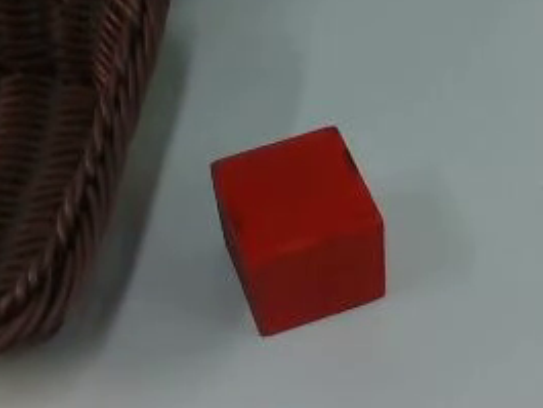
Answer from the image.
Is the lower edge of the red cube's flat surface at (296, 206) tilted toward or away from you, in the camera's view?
toward
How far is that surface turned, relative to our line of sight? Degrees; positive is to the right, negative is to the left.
-7
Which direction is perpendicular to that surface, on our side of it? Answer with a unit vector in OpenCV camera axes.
x=-0.11, y=-0.61, z=-0.78
